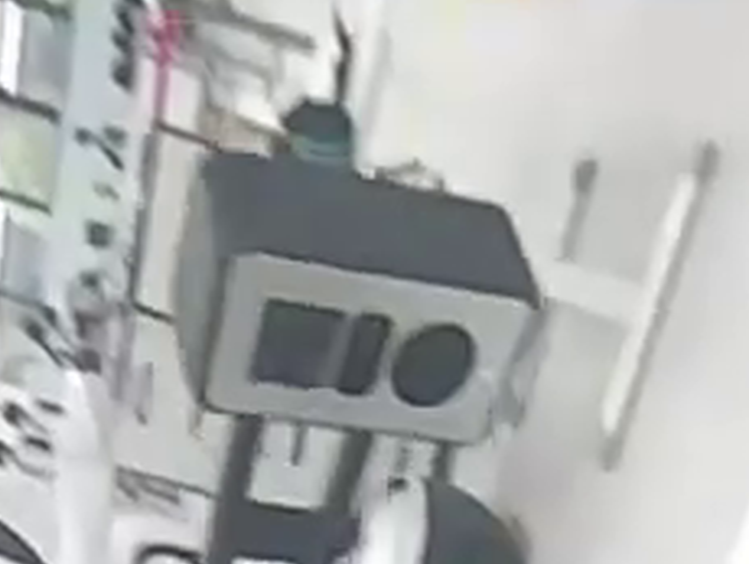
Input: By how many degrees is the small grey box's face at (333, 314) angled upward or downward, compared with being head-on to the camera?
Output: 31° downward
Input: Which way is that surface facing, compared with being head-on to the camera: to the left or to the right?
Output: To the right
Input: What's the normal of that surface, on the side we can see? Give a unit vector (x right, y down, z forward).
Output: [0.27, 0.49, -0.83]
